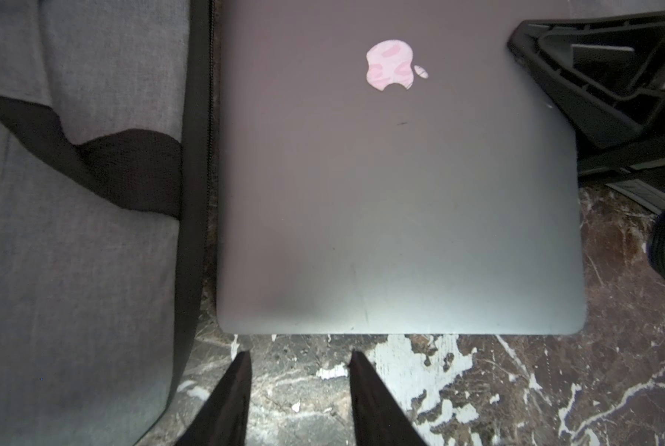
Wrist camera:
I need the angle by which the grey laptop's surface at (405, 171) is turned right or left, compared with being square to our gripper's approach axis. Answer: 4 degrees right.
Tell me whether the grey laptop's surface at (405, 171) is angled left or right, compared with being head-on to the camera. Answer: Right.
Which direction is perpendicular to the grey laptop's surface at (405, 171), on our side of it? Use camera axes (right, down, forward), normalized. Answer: x=0.19, y=-0.02, z=-0.98
